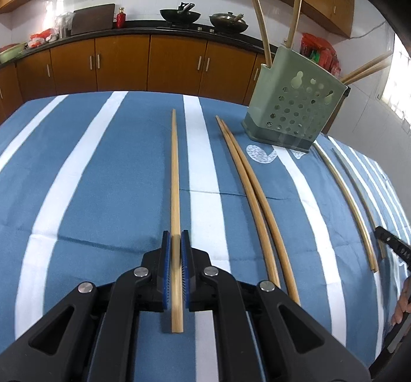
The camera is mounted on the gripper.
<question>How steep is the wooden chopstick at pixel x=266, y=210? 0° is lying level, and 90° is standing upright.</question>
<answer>0 degrees</answer>
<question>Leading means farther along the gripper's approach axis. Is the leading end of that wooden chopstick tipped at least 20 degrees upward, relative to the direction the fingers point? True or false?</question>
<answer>True</answer>
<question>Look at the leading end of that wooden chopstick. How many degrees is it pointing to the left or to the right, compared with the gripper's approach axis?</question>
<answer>Left by 7 degrees</answer>
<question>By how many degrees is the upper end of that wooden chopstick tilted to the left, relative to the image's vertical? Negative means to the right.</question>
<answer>22</answer>
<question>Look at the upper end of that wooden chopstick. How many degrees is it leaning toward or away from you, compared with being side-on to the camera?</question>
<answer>Away by 32 degrees</answer>
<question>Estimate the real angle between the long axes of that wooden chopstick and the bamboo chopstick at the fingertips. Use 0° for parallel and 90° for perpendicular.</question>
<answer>6 degrees</answer>
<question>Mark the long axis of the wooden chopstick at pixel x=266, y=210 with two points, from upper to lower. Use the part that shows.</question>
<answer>x=221, y=119 and x=295, y=306</answer>
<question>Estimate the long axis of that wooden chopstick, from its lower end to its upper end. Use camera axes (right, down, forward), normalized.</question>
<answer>(-0.20, -0.79, 0.58)</answer>
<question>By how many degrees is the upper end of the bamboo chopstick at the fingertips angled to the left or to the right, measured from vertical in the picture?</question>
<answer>Left by 1 degree</answer>
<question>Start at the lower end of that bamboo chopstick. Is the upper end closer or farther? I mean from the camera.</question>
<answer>Farther</answer>
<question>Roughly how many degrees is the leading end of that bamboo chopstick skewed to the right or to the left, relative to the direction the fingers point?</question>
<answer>Left by 1 degree</answer>
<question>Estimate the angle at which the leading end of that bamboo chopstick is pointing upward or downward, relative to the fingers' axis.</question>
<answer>Up by 35 degrees</answer>
